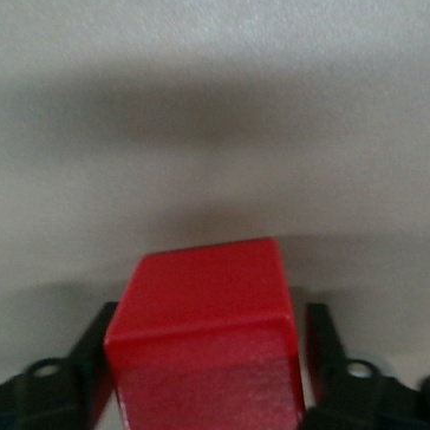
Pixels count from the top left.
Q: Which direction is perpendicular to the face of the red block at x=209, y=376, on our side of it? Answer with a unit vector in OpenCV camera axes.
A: (-0.08, 0.36, -0.93)
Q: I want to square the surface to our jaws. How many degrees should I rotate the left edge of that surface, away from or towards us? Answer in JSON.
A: {"turn": "towards", "degrees": 1}
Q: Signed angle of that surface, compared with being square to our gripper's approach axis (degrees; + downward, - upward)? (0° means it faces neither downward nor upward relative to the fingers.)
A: 8
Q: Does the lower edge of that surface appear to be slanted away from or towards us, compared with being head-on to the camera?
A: Away.
